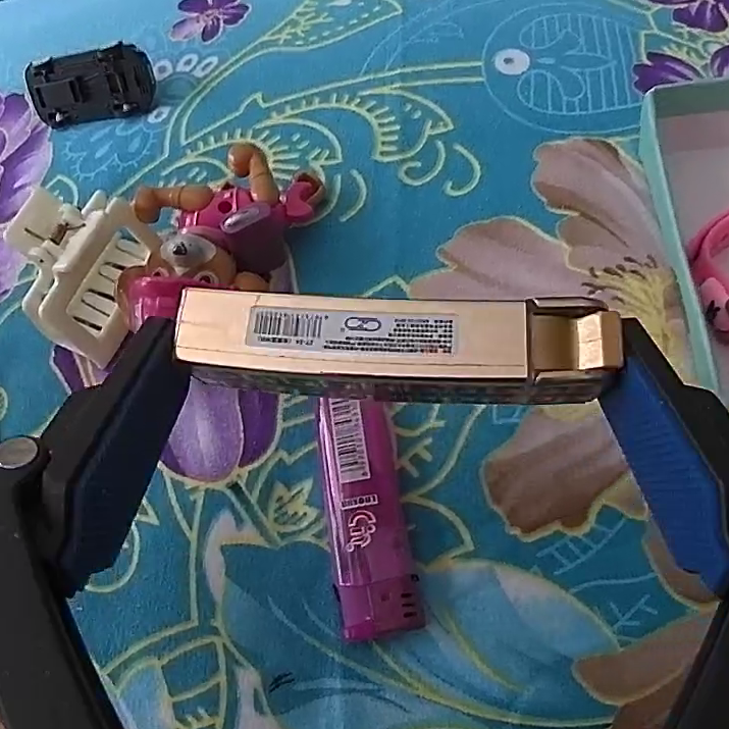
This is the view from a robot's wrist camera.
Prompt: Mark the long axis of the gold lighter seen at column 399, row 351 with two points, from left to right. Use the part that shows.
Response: column 175, row 330 and column 623, row 354

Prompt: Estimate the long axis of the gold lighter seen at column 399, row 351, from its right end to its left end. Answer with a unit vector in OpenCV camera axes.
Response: [-0.99, -0.07, 0.10]

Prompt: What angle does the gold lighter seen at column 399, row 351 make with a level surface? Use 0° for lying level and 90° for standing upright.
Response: 7 degrees

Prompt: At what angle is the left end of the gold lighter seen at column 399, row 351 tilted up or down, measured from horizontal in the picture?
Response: 3 degrees up

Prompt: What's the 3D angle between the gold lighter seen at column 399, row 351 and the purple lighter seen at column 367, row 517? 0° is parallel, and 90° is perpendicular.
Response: 77 degrees

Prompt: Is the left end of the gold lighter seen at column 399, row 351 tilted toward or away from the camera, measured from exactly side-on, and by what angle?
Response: 3 degrees away

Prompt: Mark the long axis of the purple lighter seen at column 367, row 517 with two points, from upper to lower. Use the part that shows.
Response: column 349, row 394 and column 385, row 637

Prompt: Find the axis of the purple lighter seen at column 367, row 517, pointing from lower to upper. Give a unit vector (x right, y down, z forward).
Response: [-0.13, -0.89, 0.45]

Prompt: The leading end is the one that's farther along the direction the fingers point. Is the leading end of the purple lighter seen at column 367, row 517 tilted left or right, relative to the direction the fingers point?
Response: left

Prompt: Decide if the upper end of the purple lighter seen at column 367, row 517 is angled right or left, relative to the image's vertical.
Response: left

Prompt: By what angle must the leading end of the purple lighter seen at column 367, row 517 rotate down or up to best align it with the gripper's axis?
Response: turn it 30 degrees down

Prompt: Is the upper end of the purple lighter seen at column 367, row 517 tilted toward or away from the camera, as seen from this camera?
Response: away

